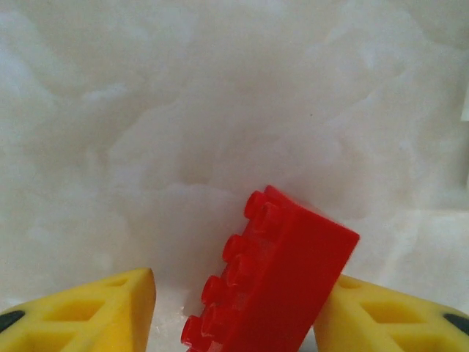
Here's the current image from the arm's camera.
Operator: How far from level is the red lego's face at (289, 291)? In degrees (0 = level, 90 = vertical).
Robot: 2°
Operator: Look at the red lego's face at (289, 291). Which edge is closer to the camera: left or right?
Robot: Left
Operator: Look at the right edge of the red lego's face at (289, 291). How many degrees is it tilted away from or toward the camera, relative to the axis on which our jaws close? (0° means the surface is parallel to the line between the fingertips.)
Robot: Away by 4°
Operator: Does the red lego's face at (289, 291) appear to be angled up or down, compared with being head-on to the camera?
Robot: Down
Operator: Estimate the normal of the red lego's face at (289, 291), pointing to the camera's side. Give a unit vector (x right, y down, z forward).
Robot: [0.08, 0.15, -0.99]
